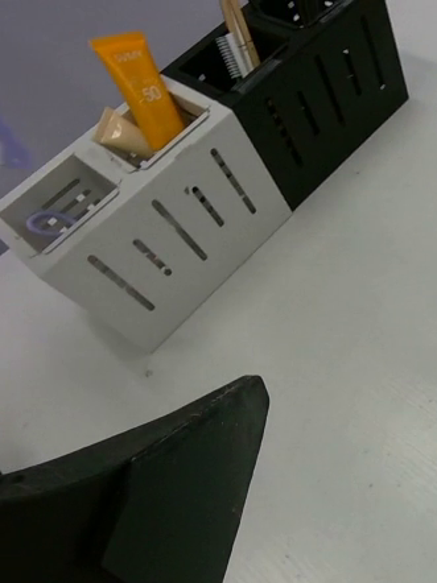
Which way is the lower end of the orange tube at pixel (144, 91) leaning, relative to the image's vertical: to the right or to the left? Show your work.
Ends: lower (172, 143); upper (112, 33)
Result: To the right.
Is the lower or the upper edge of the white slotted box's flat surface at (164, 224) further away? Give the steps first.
Normal (right, down, forward): x=0.54, y=0.46, z=-0.70
Result: The lower edge.
